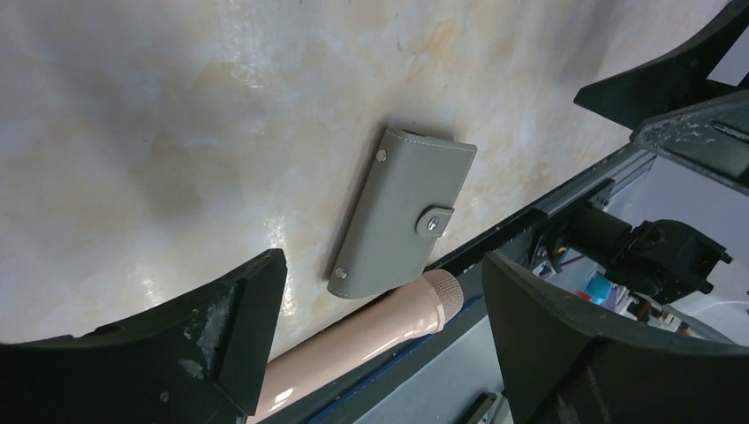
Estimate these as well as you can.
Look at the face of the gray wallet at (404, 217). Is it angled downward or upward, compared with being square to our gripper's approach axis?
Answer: up
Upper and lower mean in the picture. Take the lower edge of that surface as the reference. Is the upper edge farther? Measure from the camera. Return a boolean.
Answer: false
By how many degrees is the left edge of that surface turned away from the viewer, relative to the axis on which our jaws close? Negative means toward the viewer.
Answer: -38
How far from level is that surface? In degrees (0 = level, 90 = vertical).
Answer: 2 deg
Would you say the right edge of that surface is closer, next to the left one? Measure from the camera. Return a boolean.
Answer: false
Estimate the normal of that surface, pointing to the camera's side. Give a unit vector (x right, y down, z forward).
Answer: [0.61, 0.48, -0.63]
